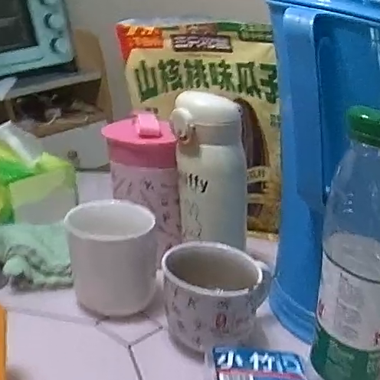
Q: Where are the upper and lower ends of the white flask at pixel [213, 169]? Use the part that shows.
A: [203, 91] and [217, 248]
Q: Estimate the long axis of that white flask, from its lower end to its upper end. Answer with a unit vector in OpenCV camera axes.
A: (-0.03, -0.95, -0.31)
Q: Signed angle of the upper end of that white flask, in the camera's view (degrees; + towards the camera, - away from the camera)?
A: 16
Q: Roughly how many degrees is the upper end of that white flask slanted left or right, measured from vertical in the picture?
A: 5 degrees left
